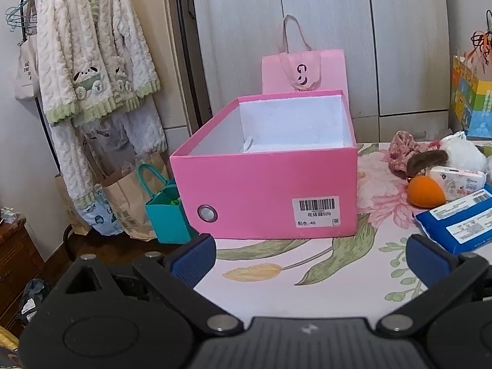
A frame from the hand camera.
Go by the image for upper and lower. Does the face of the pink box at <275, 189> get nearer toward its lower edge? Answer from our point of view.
no
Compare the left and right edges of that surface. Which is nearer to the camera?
right
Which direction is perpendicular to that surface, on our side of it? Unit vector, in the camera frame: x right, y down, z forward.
x=-0.24, y=0.51, z=-0.83
